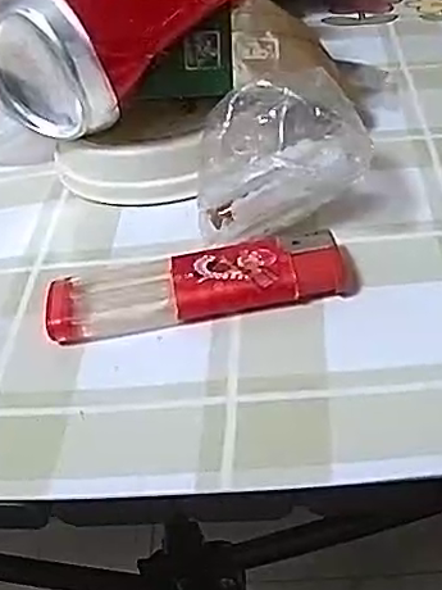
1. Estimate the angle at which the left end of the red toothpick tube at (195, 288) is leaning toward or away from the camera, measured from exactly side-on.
6° away from the camera
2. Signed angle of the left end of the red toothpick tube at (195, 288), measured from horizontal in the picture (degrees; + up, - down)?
-11
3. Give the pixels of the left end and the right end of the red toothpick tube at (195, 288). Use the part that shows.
(43, 318) and (348, 260)
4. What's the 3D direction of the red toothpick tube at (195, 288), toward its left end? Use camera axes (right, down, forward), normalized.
[-0.98, 0.18, 0.08]
